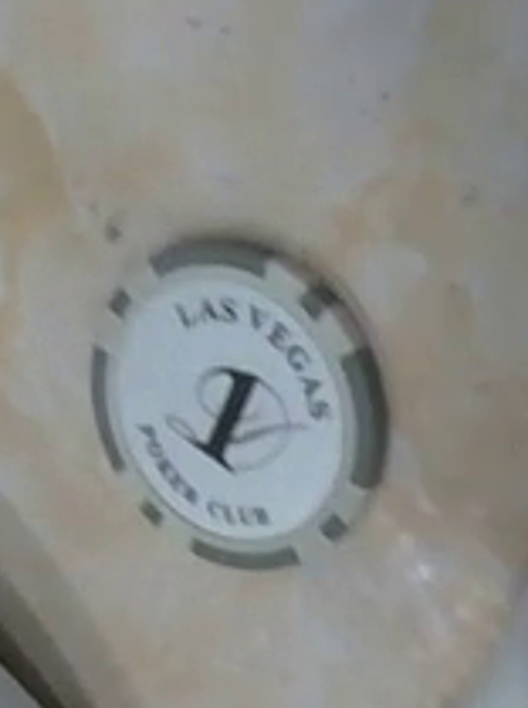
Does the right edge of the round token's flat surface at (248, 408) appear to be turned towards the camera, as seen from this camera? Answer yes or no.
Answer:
Yes
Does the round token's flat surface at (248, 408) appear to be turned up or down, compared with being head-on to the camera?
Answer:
Down
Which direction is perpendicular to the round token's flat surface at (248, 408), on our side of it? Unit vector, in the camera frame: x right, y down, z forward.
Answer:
[-0.49, 0.21, -0.84]
